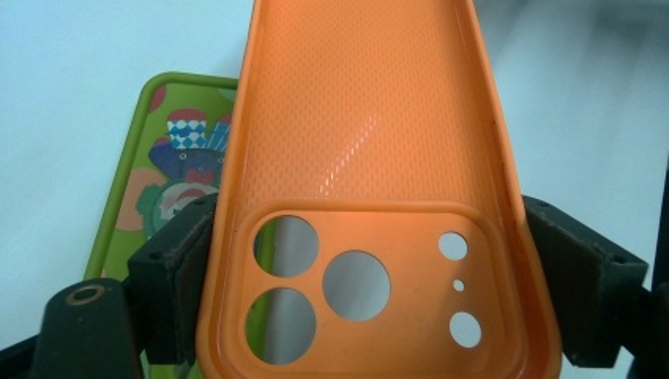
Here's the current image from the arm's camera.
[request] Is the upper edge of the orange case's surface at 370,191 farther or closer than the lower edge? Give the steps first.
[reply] Normal (right, down, forward): [0.02, -0.43, -0.90]
Result: Farther
